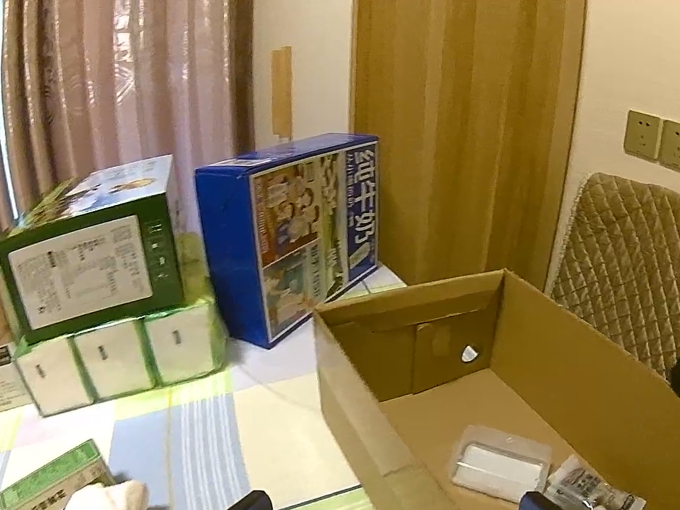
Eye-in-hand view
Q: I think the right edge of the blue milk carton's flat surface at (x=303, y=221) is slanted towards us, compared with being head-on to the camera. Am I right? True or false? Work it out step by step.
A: Normal (right, down, forward): x=0.83, y=0.17, z=-0.53
Result: false
